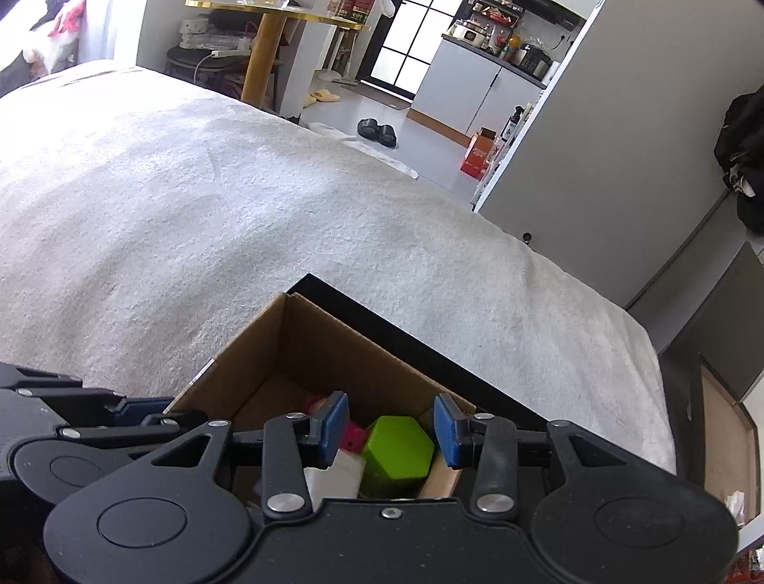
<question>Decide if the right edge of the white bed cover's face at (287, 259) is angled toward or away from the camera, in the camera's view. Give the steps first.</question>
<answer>Normal (right, down, forward): x=0.35, y=-0.68, z=-0.64
Result: away</answer>
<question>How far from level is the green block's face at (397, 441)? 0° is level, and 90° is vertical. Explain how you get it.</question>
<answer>Normal (right, down, forward): x=0.35, y=-0.68, z=-0.64
Up: x=0.35, y=-0.67, z=-0.65
Result: 1 degree</answer>
